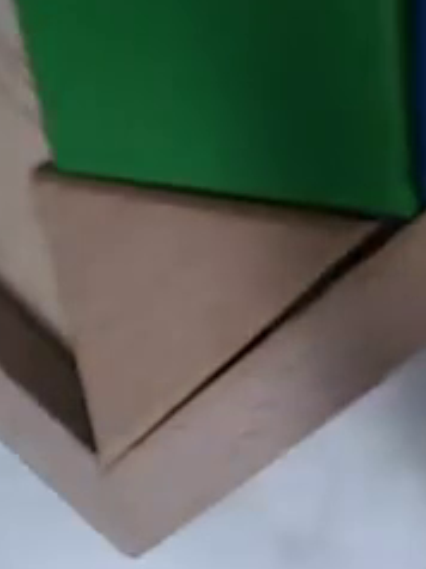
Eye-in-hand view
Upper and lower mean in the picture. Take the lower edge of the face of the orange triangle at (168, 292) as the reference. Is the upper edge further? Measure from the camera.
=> nope
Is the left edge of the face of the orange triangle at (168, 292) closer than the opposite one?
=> nope
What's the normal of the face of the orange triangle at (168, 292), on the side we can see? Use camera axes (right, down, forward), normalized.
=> (-0.55, 0.43, -0.71)
